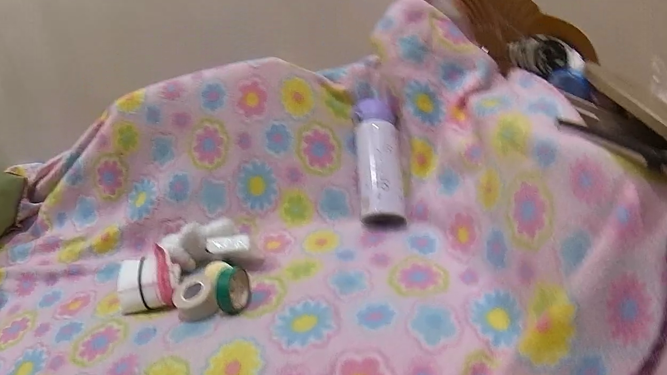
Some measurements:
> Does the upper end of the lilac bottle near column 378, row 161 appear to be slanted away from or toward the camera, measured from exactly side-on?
away from the camera
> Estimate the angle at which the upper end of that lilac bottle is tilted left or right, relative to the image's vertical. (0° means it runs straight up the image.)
4° left
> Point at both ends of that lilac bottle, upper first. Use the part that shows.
column 372, row 98 and column 381, row 225
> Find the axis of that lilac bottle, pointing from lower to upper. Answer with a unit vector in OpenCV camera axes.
(0.00, -0.91, 0.41)
